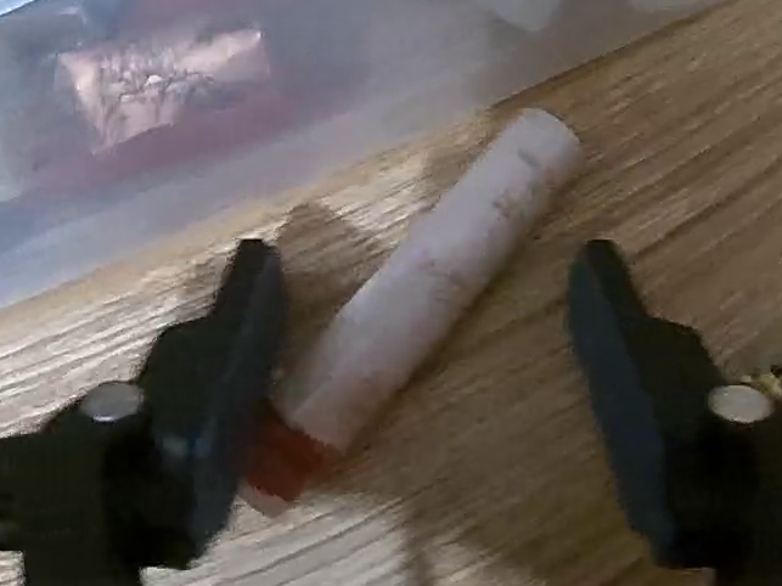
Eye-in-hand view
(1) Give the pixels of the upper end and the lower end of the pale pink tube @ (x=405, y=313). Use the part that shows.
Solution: (x=559, y=119) and (x=244, y=498)
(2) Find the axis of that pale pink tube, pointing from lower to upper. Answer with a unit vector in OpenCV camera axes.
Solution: [0.62, -0.74, 0.27]
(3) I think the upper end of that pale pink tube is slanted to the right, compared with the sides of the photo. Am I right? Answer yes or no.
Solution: yes
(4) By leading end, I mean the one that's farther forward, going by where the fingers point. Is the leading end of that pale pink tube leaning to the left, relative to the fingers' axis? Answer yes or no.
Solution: no
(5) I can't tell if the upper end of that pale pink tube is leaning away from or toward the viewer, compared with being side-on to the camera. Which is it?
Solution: away
